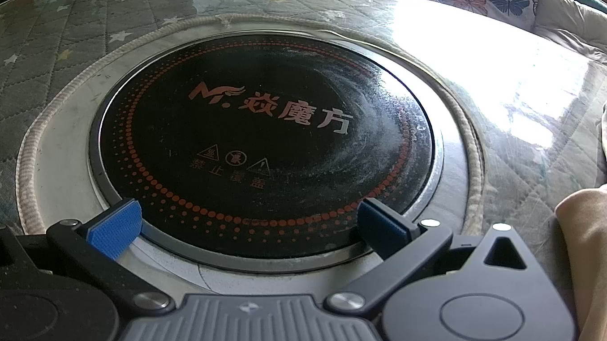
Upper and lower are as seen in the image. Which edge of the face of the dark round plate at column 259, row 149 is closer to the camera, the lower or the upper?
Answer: lower
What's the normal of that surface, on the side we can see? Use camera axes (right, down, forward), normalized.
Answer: [0.10, -0.68, -0.73]
